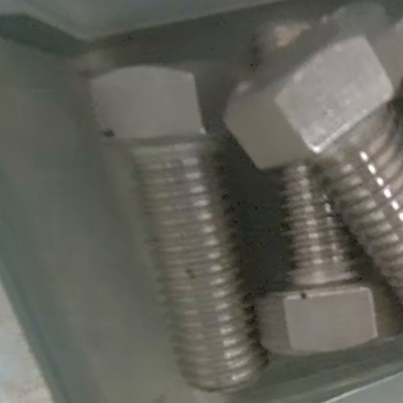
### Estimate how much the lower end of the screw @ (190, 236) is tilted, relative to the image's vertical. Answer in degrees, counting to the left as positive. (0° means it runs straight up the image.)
-13

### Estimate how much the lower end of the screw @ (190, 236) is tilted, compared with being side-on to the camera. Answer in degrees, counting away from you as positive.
19

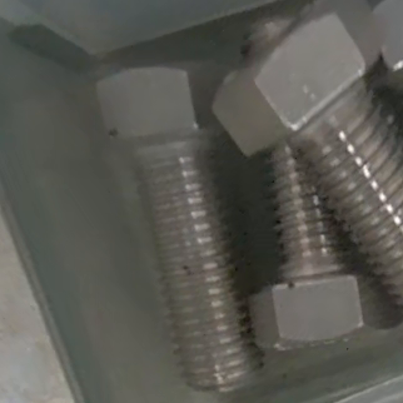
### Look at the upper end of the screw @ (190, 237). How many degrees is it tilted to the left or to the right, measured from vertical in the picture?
13 degrees to the left.

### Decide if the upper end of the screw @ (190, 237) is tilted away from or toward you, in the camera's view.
Toward me.

